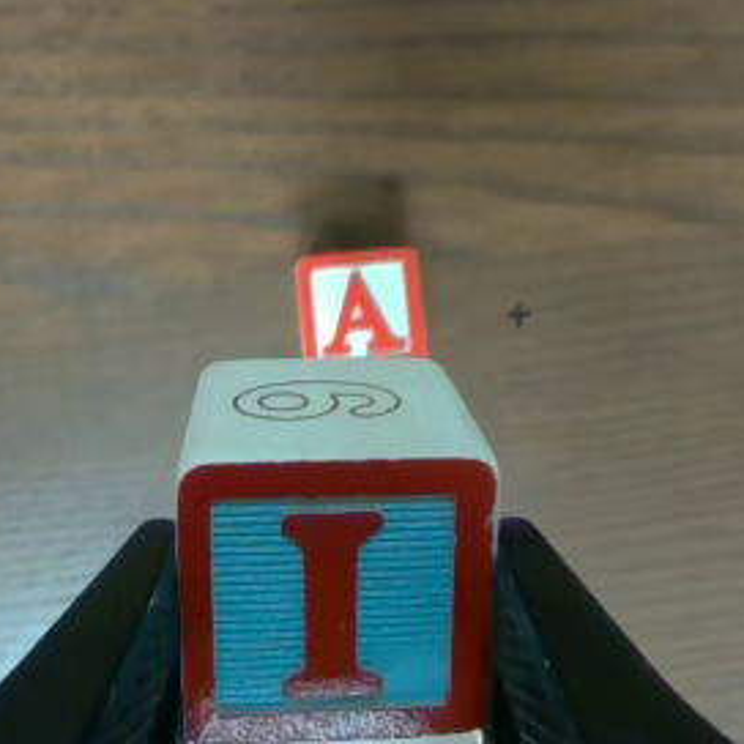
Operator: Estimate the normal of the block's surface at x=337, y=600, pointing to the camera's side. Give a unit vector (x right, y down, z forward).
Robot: (0.12, 0.27, -0.96)
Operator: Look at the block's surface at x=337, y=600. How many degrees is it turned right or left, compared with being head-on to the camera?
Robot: 6 degrees right
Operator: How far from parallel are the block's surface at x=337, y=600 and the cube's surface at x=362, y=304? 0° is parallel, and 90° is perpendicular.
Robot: 14 degrees
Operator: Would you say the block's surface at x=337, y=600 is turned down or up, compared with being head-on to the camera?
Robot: down
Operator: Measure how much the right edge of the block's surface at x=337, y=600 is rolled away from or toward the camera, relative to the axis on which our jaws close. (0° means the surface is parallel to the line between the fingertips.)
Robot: 4 degrees away from the camera
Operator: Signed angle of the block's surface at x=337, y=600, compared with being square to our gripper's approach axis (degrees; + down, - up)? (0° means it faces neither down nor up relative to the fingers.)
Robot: -18
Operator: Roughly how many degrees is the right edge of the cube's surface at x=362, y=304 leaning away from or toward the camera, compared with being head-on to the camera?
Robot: 2 degrees away from the camera
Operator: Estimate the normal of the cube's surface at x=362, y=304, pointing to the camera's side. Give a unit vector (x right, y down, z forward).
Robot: (0.05, 0.04, -1.00)
